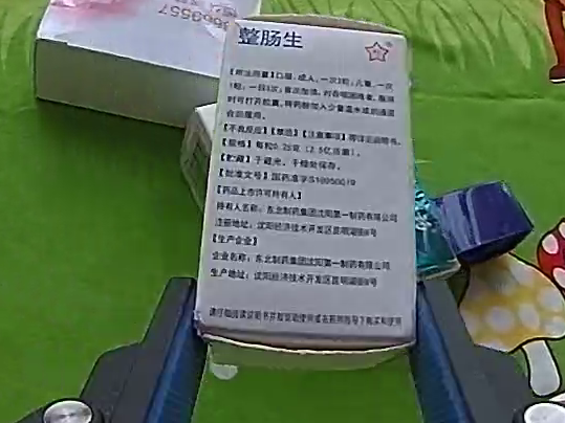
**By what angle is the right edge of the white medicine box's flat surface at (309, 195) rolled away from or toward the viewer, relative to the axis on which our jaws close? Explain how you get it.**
Normal (right, down, forward): (0.07, -0.36, -0.93)
Line between the fingertips: (1.00, 0.01, -0.02)
Result: away by 5°

